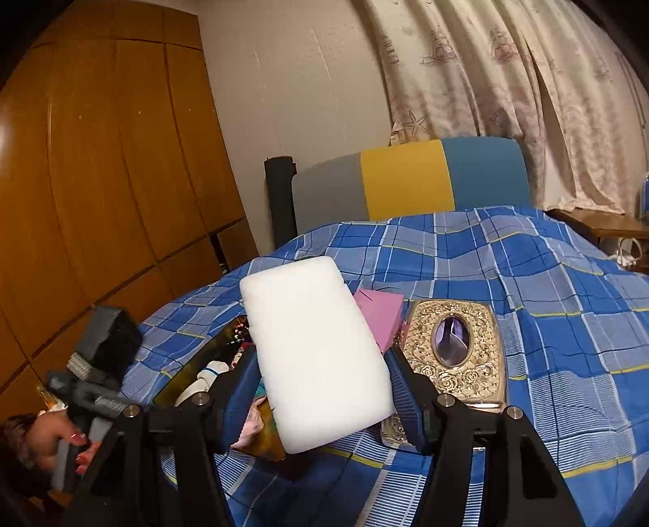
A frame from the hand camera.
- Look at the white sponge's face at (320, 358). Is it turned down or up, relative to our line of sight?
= Up.
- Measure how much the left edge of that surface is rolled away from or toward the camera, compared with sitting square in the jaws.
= 3° toward.
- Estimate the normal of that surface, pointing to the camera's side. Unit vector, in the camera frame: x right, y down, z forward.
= x=0.05, y=-0.67, z=-0.74
